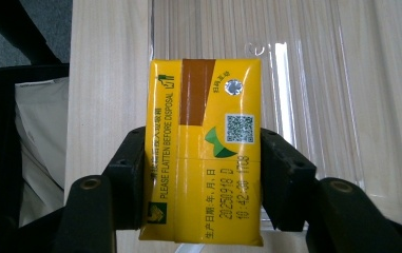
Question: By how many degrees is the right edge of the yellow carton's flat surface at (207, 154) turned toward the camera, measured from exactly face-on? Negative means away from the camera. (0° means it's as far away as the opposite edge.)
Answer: -6

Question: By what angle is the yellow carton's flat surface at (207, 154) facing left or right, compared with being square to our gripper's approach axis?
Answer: 2° left

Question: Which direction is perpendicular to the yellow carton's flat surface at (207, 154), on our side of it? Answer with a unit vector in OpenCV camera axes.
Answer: [0.07, -0.11, -0.99]

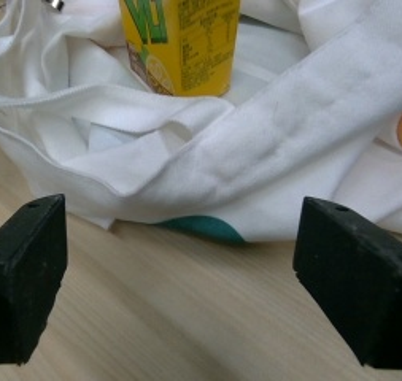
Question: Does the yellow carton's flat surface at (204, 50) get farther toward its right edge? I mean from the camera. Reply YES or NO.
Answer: YES

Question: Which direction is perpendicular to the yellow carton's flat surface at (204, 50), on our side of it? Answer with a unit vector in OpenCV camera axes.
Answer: [0.62, 0.66, -0.43]

